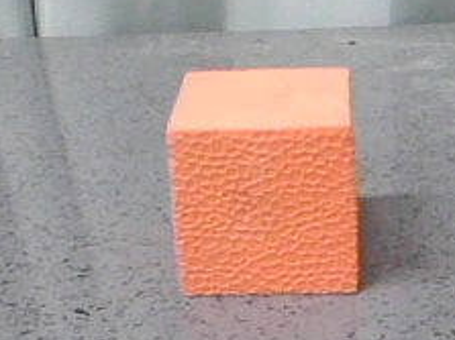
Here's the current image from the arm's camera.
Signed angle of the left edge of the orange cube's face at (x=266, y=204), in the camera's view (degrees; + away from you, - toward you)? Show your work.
Normal (right, down, forward): (-0.09, 0.39, -0.91)
Result: 3

